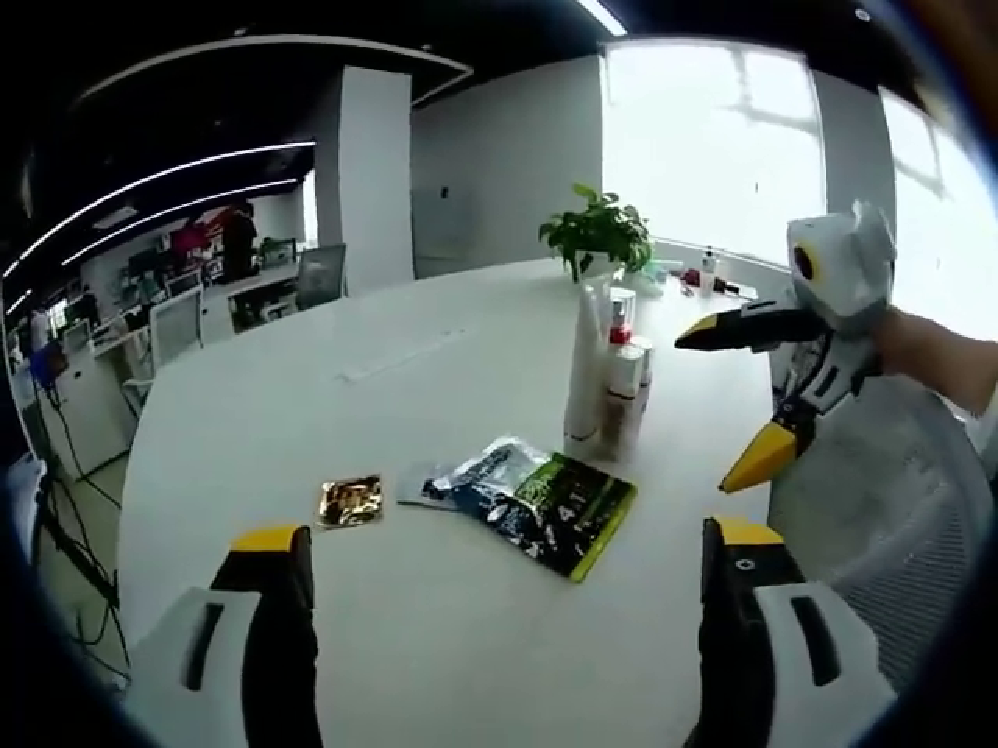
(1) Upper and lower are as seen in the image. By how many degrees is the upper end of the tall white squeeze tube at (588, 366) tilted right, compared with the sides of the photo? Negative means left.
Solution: 5
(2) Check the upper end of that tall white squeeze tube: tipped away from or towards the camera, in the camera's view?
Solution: Towards.
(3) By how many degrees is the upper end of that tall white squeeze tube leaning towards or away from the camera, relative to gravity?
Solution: 1 degree towards.
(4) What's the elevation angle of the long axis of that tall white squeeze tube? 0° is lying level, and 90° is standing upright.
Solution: 89 degrees.
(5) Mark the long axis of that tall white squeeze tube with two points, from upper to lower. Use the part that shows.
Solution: (595, 274) and (578, 458)
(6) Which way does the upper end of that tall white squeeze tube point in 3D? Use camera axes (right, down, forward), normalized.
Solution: (-0.04, -0.88, -0.47)
